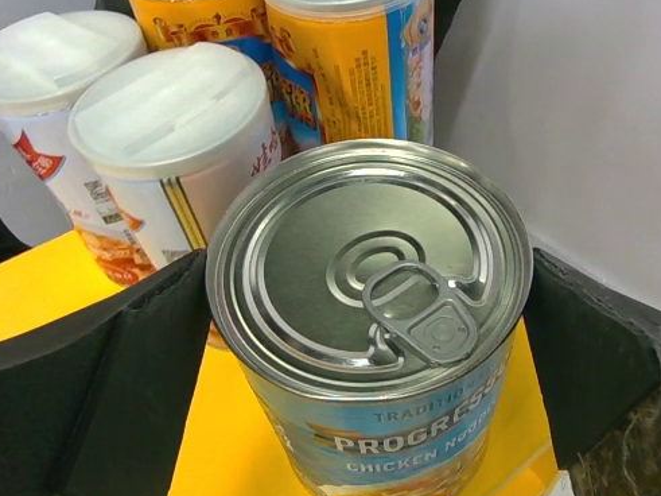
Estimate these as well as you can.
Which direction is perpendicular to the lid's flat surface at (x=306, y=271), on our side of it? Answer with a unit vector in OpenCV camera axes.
[-0.11, -0.62, -0.77]
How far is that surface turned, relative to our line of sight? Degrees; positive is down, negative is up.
-37
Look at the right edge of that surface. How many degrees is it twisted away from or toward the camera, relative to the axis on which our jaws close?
3 degrees toward
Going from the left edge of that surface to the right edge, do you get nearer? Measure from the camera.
yes
